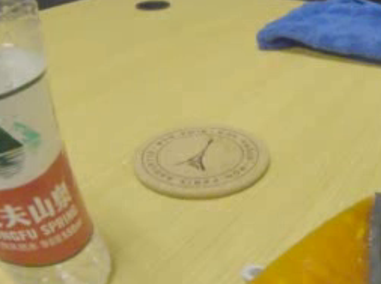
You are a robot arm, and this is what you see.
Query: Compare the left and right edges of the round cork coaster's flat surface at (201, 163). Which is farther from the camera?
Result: the left edge
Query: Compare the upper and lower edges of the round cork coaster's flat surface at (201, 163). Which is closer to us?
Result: the lower edge
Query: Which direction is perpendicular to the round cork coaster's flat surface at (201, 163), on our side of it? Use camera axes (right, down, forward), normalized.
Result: (-0.12, -0.84, -0.53)
